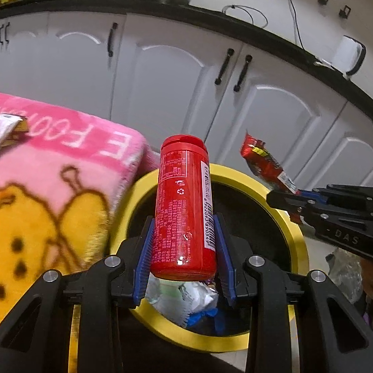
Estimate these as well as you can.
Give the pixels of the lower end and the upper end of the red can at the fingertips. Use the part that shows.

<181, 280> and <185, 134>

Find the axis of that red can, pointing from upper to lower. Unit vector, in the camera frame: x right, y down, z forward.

x=-0.01, y=0.82, z=-0.57

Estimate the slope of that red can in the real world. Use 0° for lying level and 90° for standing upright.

9°

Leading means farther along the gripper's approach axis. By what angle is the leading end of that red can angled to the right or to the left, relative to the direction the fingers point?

right by 2°

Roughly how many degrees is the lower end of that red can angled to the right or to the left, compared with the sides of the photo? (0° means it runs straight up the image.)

left by 1°

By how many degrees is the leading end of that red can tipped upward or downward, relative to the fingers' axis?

up by 36°

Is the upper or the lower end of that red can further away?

upper

